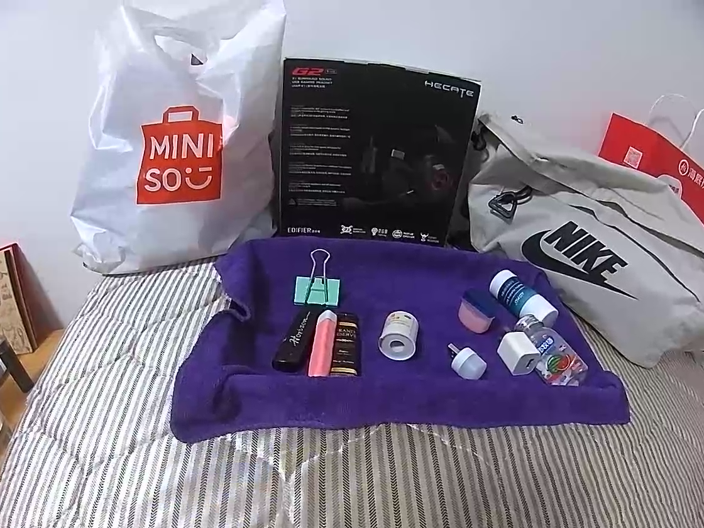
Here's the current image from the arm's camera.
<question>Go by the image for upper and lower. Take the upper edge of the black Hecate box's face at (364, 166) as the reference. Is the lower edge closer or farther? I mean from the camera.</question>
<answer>Farther</answer>
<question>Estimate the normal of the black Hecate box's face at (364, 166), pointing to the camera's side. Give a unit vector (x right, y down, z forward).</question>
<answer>(0.07, 0.50, -0.87)</answer>
